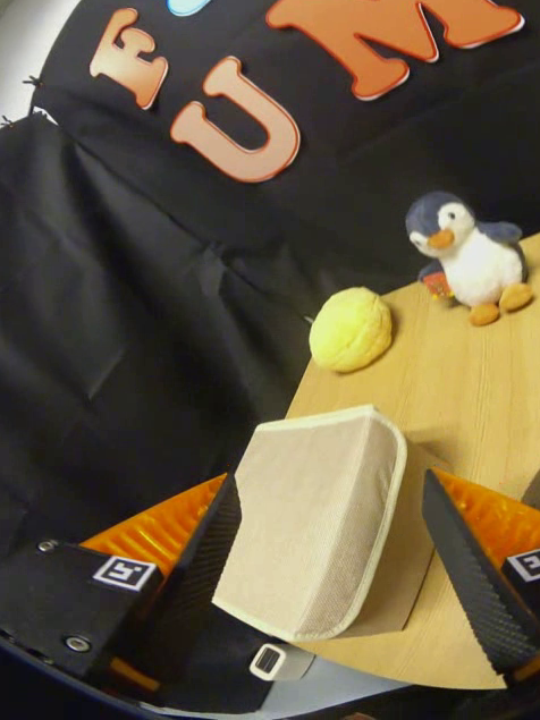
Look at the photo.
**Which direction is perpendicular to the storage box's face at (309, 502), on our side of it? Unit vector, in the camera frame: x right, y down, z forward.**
x=-0.75, y=-0.53, z=-0.39

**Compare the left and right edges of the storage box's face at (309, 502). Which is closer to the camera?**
Right.

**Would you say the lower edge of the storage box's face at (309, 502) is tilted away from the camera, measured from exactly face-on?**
No.

